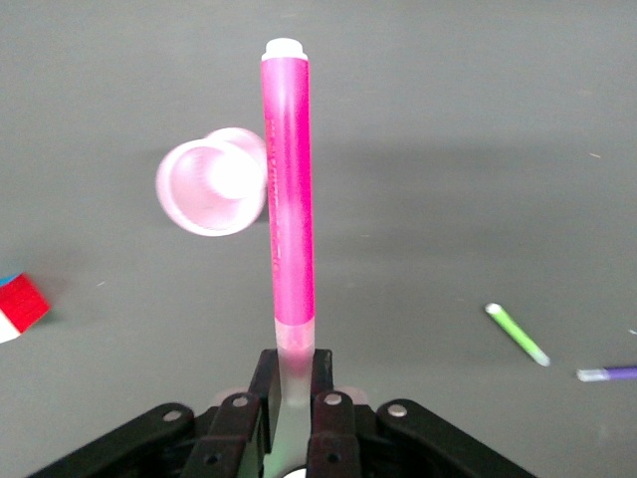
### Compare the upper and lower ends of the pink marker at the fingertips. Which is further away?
lower

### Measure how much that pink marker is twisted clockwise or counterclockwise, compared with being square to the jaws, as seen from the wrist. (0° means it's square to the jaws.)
0 degrees

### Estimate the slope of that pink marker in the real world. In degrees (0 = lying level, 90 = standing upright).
6 degrees

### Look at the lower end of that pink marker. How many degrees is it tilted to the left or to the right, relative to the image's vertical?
3 degrees right

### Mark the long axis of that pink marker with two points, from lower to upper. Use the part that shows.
(299, 368) and (284, 38)

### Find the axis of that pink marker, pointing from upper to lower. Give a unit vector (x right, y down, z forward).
[0.02, 0.95, 0.31]

